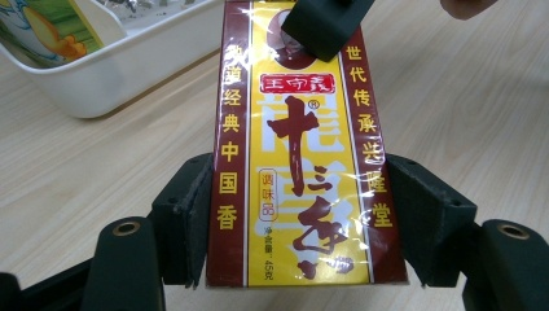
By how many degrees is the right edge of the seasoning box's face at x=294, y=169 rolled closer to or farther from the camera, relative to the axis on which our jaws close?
Farther by 3°.

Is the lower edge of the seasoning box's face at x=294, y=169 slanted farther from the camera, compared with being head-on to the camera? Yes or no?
No.

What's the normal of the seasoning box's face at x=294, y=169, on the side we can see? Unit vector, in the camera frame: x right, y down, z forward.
(0.05, -0.38, -0.92)

